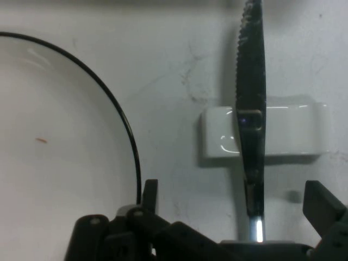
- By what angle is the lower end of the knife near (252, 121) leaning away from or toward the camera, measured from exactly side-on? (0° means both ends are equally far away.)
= away from the camera by 5 deg
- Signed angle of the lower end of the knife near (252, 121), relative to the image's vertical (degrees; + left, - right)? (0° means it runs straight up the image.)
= -2
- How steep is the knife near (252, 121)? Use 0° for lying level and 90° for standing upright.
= 11 deg
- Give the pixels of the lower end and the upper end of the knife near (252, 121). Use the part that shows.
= (255, 241) and (249, 0)
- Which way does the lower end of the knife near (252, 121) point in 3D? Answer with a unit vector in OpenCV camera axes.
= x=0.05, y=0.99, z=0.09
